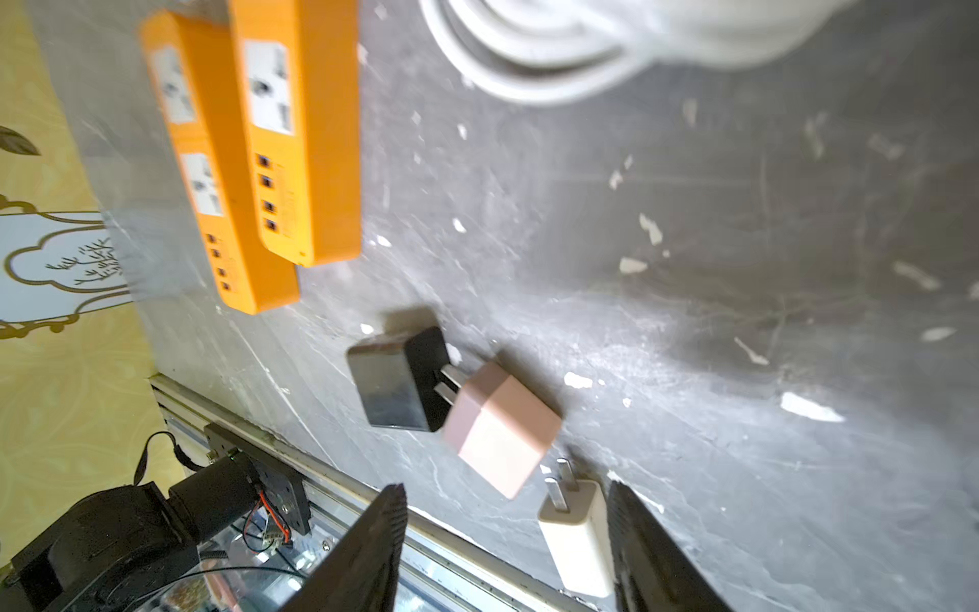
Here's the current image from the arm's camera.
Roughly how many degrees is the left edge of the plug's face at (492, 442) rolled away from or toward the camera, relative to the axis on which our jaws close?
24 degrees away.
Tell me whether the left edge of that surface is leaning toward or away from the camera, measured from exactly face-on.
Away.
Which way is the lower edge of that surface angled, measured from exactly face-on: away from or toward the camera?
Away.
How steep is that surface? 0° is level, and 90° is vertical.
6 degrees.
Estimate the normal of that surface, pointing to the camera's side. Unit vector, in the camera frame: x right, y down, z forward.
[-0.44, 0.34, -0.83]
